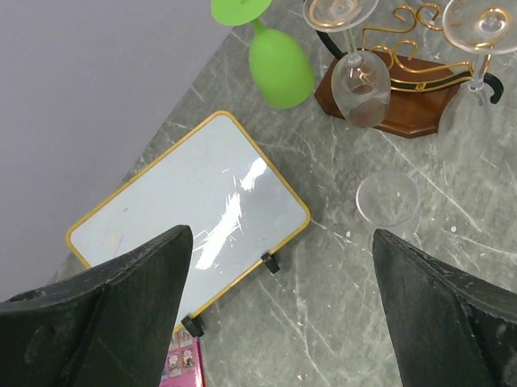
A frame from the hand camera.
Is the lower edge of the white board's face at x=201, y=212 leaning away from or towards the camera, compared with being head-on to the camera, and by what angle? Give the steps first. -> Normal (right, down, forward): x=-0.01, y=0.03, z=-1.00
Result: Away by 5 deg
